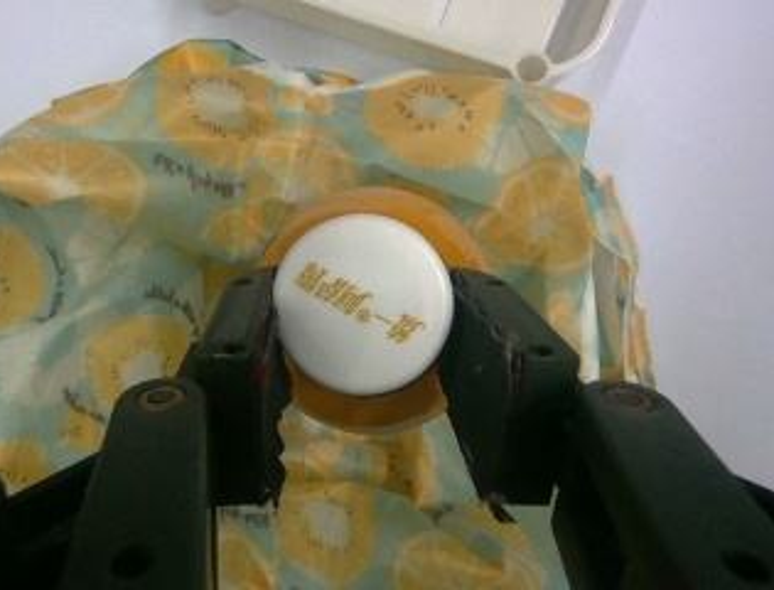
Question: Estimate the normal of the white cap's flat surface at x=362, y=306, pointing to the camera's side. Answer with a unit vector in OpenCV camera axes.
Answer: x=-0.03, y=-0.04, z=-1.00

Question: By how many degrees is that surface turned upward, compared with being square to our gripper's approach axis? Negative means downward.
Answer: 20

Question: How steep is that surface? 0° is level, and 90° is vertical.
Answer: 2 degrees.

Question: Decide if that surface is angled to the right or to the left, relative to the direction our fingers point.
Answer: To the left.

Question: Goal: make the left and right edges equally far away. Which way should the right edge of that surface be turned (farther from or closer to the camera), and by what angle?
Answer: Turn it 5 degrees farther from the camera.

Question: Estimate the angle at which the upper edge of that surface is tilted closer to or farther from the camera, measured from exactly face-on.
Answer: 1 degree farther from the camera.

